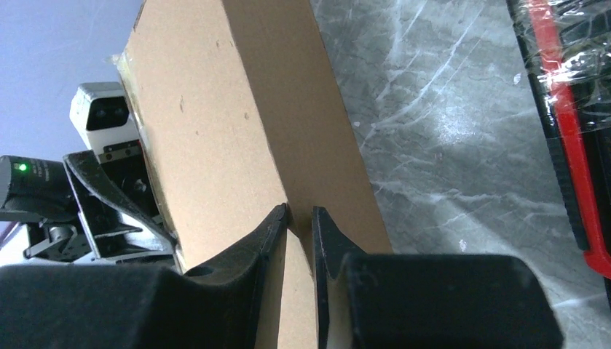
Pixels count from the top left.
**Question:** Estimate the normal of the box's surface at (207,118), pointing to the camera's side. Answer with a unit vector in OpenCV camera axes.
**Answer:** x=-0.74, y=0.22, z=-0.64

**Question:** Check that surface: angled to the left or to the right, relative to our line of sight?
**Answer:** left

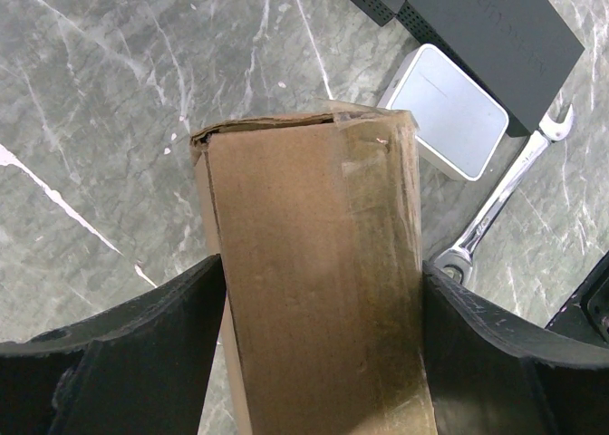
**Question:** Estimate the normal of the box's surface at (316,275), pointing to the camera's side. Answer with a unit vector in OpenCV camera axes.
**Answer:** x=0.12, y=0.08, z=-0.99

